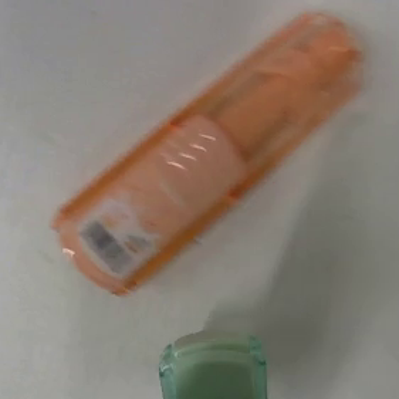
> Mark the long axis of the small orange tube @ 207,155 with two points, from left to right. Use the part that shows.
79,269 and 349,31
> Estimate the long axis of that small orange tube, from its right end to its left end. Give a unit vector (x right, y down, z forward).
(-0.76, 0.65, 0.05)
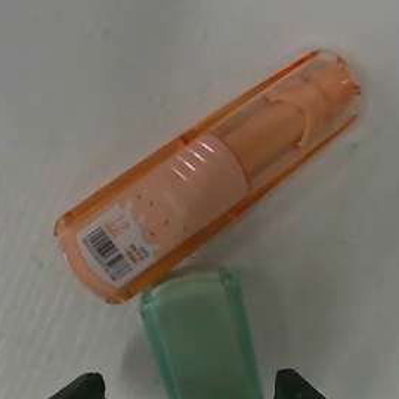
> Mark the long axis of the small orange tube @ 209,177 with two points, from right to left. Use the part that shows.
351,72 and 76,276
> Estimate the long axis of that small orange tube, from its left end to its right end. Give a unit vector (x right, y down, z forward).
(0.81, -0.59, 0.06)
